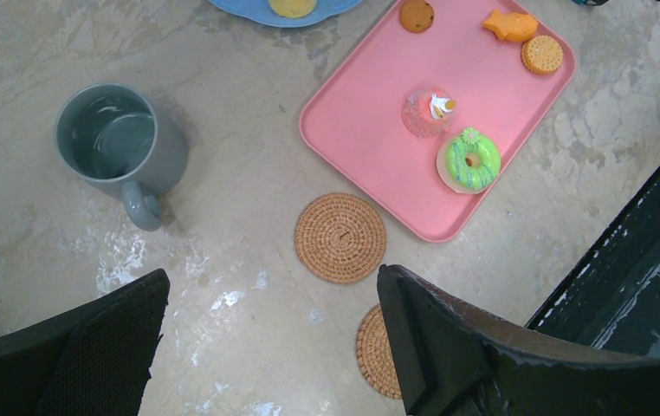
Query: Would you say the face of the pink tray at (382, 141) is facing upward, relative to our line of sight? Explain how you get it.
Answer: Normal (right, down, forward): [0.15, -0.12, -0.98]
Result: yes
